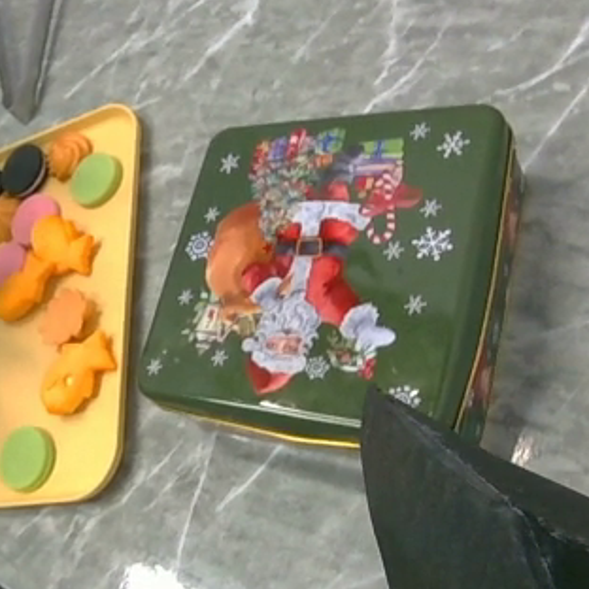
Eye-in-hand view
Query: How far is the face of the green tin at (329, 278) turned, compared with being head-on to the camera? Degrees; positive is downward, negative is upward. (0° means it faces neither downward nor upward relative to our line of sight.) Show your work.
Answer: Normal (right, down, forward): x=-0.42, y=-0.40, z=-0.82
Result: -27
